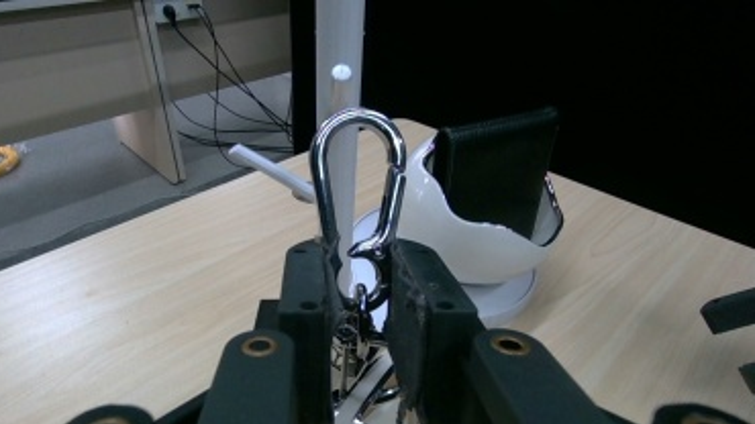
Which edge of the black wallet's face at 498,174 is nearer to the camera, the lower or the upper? The upper edge.
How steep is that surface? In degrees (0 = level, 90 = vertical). 83°.
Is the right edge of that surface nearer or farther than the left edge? Farther.
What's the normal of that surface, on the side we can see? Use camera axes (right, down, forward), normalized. [0.46, 0.40, -0.79]
